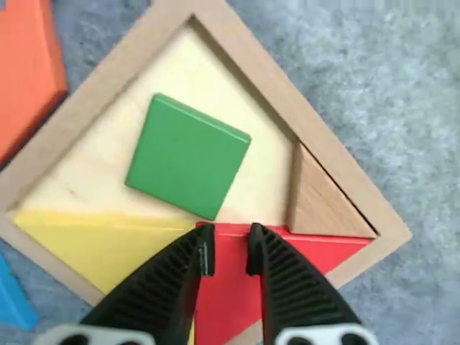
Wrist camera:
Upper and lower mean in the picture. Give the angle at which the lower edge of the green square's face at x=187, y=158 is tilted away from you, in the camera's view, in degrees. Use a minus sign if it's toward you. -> 19
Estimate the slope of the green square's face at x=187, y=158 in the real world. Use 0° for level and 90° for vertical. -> 1 degree
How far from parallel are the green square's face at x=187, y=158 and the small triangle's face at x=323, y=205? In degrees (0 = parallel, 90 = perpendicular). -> 3 degrees
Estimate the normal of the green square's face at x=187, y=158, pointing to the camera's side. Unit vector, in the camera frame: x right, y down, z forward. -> x=-0.02, y=0.36, z=-0.93
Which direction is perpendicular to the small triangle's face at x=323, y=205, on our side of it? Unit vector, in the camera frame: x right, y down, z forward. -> x=-0.01, y=0.30, z=-0.95
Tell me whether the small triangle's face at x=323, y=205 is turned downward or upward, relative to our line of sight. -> Downward
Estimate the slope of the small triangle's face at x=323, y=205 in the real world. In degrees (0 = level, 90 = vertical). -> 2 degrees
